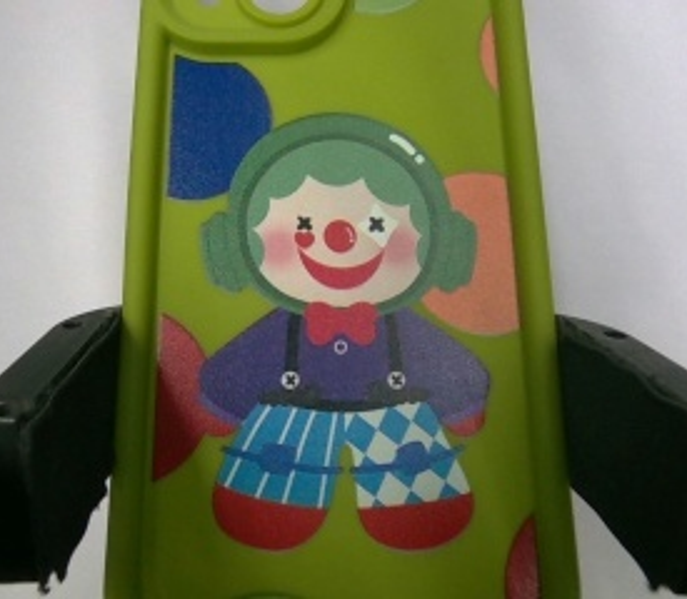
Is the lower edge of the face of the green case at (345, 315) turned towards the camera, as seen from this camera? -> yes
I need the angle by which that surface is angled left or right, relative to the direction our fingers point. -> 0 degrees
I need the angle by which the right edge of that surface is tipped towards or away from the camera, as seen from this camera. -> away by 7 degrees
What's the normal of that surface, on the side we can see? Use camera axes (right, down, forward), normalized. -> x=0.11, y=-0.21, z=-0.97
